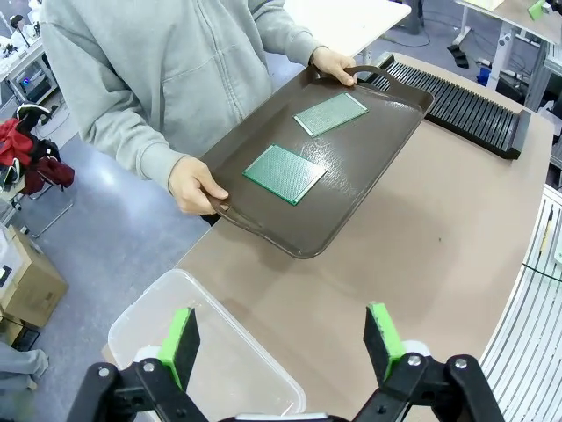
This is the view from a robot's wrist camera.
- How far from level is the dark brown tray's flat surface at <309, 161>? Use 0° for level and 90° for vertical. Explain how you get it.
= Normal (right, down, forward): [-0.26, -0.56, -0.79]
Up: [-0.17, -0.52, -0.84]
Result: 6°
